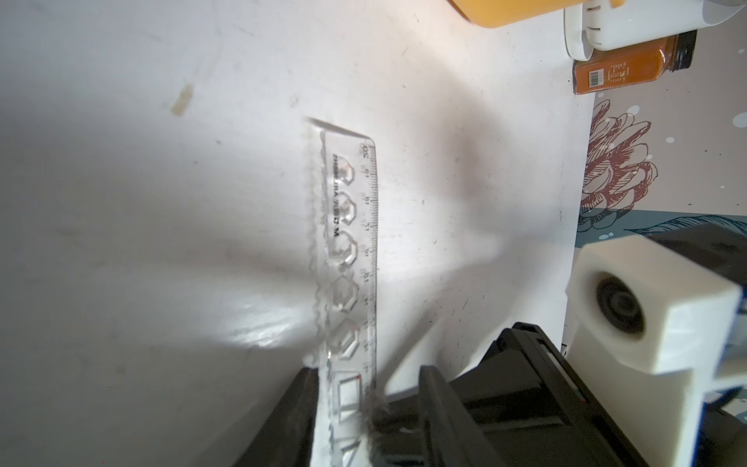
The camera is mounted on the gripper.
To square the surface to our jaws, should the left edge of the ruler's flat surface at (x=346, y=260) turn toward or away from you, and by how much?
Turn it away from me by 43°
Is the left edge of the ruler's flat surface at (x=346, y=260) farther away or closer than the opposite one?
Closer
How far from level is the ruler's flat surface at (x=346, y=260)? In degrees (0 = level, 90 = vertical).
1°
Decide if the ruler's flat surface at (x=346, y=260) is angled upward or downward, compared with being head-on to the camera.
Downward
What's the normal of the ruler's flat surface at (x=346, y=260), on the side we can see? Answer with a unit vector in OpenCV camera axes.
(0.70, 0.14, -0.70)
